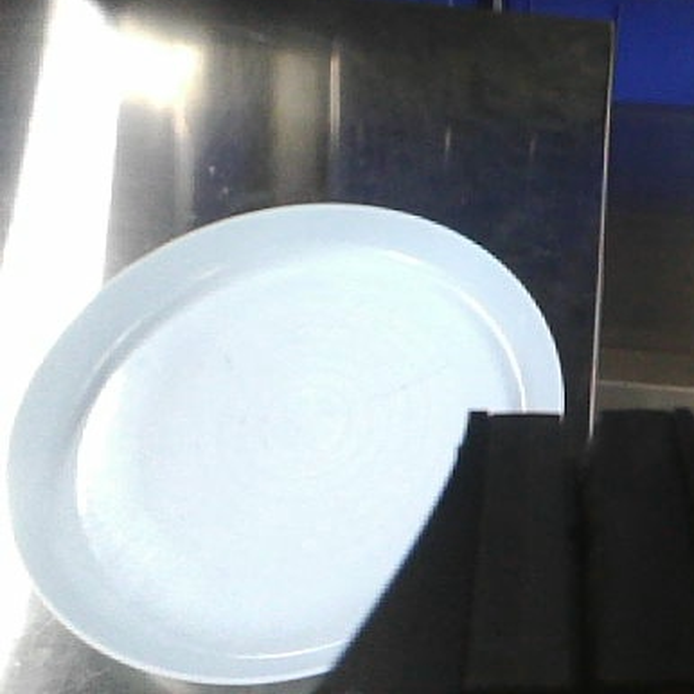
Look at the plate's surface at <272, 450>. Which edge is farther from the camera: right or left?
Left
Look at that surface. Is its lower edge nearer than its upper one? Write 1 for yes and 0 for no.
1
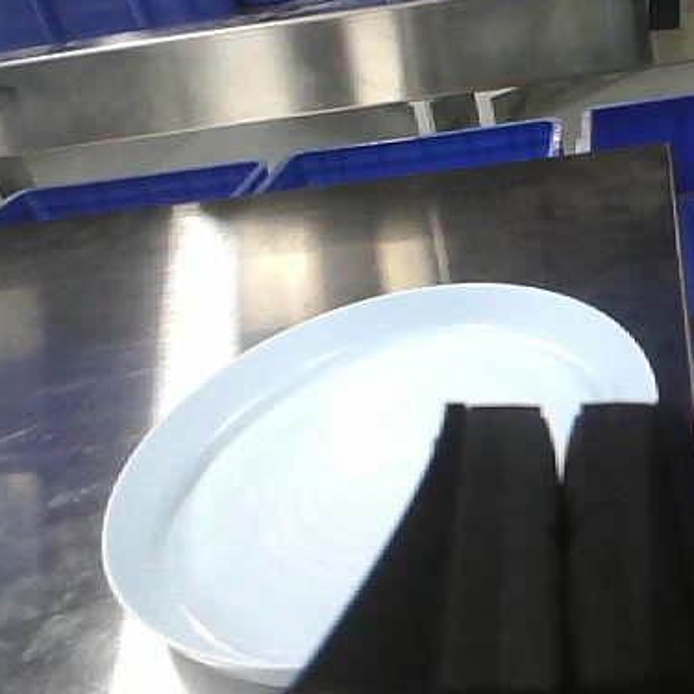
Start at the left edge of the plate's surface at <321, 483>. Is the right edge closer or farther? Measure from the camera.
Closer
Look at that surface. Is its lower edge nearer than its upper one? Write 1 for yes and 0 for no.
1
